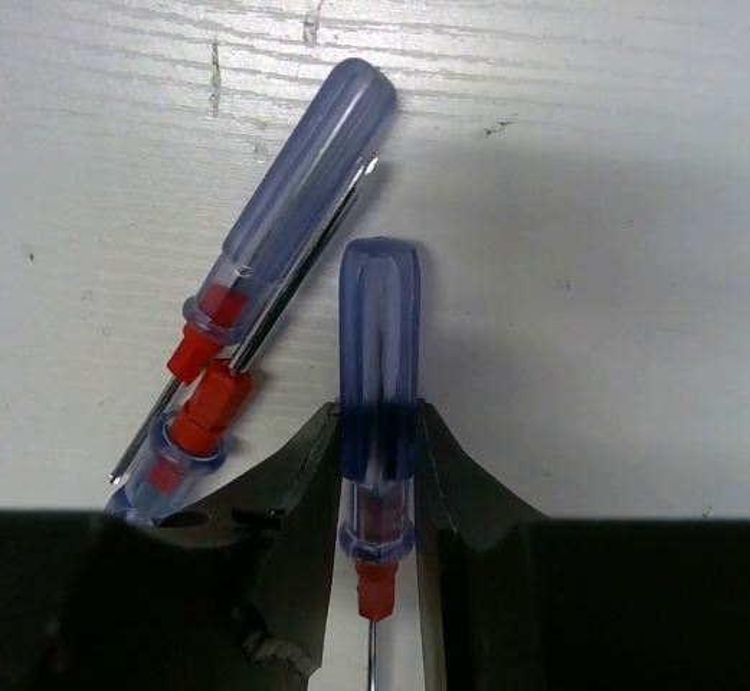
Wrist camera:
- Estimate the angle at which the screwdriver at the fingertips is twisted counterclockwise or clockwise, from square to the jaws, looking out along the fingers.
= clockwise by 2 degrees
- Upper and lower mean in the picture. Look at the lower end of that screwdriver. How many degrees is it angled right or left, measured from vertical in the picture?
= left by 1 degree
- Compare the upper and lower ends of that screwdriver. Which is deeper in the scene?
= lower
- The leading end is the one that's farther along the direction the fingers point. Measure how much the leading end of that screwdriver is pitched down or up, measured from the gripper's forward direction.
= up by 57 degrees
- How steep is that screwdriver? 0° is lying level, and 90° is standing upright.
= 2 degrees
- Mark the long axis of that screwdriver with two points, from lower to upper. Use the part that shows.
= (372, 690) and (381, 238)
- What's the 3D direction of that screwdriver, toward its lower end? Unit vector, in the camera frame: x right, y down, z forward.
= x=-0.02, y=0.96, z=0.29
